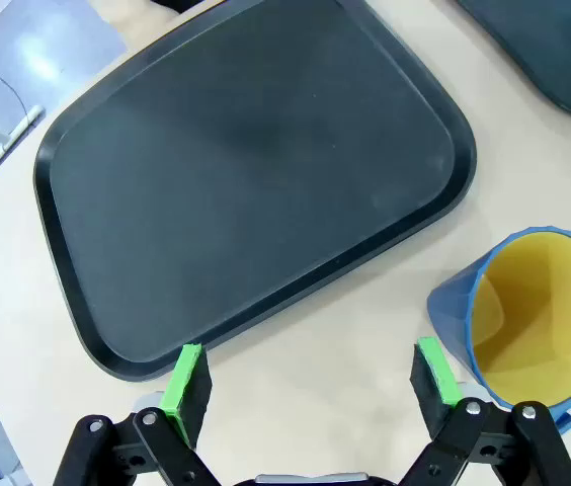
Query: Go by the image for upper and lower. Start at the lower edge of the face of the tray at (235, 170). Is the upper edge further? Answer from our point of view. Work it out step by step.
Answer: Normal (right, down, forward): (-0.17, -0.13, -0.98)
Result: yes
